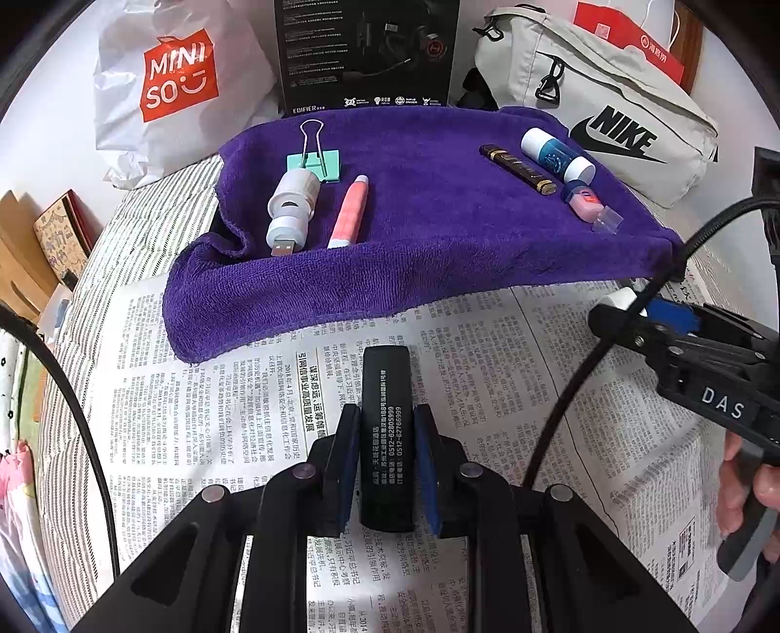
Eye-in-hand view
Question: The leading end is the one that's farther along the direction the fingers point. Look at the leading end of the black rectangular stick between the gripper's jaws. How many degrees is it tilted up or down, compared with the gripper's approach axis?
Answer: Up by 46°.

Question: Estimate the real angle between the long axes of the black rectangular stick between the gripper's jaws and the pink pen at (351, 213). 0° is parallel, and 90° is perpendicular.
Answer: 7°.

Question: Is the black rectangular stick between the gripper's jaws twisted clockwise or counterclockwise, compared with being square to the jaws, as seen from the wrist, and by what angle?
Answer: Counterclockwise by 2°.

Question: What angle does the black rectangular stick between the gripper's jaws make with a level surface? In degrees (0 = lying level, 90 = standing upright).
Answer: 1°.

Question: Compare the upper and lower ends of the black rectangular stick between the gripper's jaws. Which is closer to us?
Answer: Lower.

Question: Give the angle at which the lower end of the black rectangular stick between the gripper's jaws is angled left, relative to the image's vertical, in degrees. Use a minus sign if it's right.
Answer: -2

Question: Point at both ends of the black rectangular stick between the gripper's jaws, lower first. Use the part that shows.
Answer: (389, 533) and (384, 345)

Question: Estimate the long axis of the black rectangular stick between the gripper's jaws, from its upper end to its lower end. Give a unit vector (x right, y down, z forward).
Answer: (0.03, 0.84, -0.54)

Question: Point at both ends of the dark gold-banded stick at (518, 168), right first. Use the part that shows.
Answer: (554, 194) and (480, 145)

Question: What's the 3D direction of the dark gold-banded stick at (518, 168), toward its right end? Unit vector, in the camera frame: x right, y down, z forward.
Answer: (0.56, 0.70, -0.44)

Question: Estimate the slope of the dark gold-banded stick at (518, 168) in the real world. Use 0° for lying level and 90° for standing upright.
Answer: 0°.

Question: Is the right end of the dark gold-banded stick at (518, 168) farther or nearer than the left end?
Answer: Nearer.

